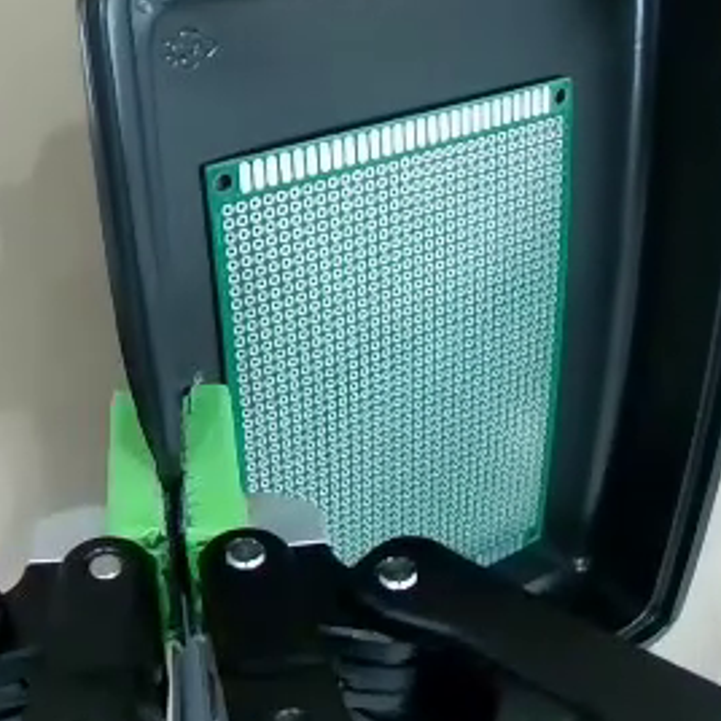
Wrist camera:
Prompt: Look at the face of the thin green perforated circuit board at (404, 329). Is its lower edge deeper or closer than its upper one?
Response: deeper

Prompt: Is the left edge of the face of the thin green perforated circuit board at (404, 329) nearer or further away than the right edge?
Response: nearer

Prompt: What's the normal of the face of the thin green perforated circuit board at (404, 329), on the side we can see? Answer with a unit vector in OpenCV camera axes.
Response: [0.51, 0.43, -0.74]

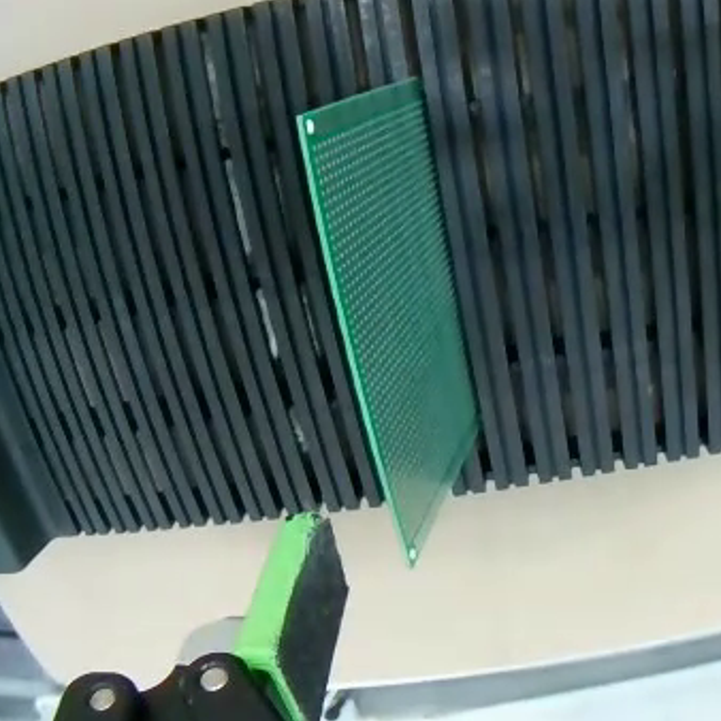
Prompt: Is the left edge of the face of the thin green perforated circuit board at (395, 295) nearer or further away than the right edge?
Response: nearer

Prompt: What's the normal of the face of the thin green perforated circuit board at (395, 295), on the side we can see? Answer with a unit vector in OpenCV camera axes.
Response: [0.90, -0.04, -0.44]

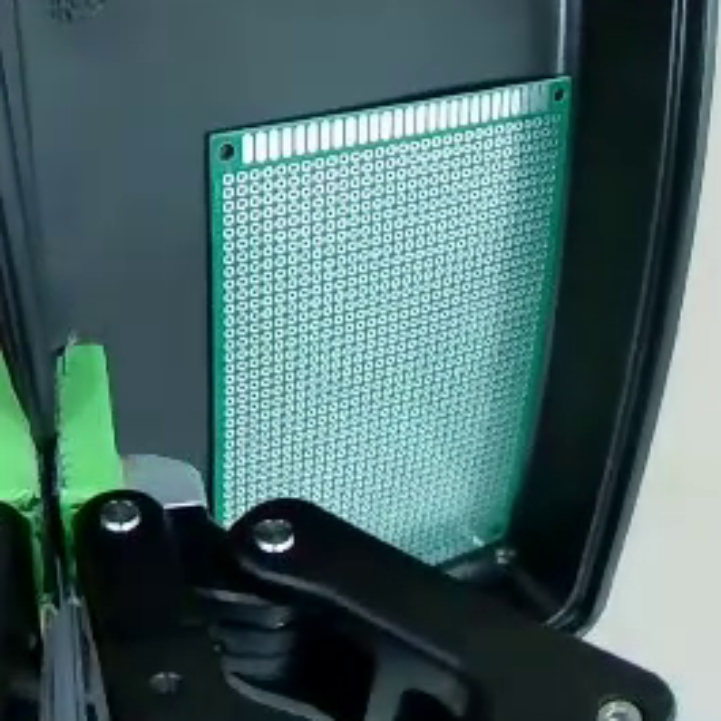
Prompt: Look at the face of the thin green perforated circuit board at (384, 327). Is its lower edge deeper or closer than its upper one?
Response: deeper

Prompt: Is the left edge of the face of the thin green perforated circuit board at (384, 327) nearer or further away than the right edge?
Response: nearer

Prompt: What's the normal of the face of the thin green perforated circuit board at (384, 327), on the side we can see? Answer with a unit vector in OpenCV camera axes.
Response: [0.44, 0.49, -0.75]

